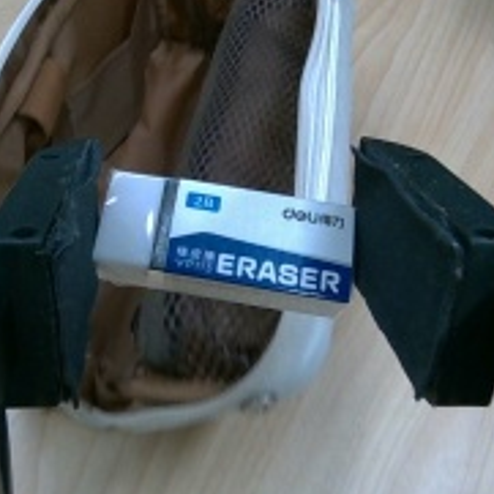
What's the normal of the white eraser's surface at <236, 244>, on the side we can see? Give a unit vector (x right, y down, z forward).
[0.12, -0.31, -0.94]
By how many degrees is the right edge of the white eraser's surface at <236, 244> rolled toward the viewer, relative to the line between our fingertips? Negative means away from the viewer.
-2
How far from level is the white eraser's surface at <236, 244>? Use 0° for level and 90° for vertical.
15°
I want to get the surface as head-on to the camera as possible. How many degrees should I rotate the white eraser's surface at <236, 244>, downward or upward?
Turn it 18° downward
